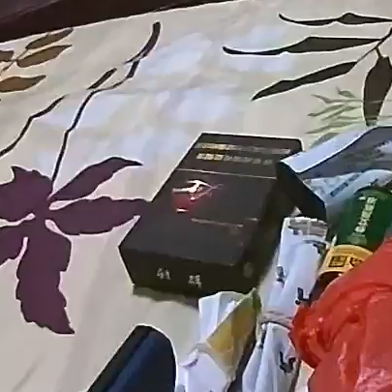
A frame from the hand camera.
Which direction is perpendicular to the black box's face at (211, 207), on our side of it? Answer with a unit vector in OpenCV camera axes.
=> [-0.23, -0.78, -0.59]
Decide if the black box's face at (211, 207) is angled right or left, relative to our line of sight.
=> Left
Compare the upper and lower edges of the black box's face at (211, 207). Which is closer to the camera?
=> Lower
